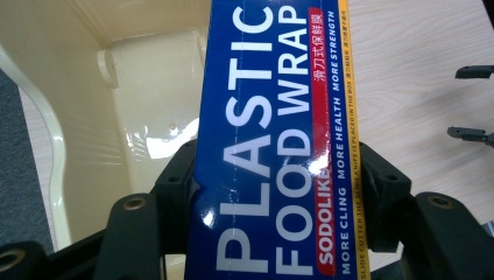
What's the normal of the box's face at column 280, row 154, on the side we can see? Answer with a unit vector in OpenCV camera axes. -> [0.00, -0.27, -0.96]
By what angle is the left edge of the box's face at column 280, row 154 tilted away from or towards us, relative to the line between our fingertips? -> 0 degrees.
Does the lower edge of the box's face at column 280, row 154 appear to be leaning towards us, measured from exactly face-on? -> Yes.
